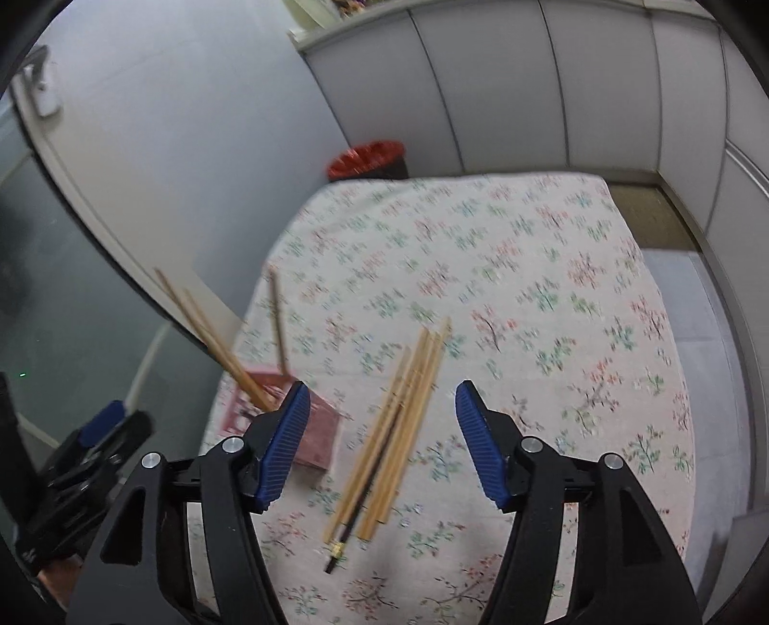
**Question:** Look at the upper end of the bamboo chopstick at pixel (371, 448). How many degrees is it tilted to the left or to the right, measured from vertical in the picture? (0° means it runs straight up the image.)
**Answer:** 23 degrees to the right

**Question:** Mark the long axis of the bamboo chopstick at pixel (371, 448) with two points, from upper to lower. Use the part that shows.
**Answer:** (411, 348) and (328, 544)

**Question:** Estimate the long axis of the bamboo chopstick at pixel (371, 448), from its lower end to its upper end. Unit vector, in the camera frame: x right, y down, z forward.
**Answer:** [0.37, -0.78, 0.50]

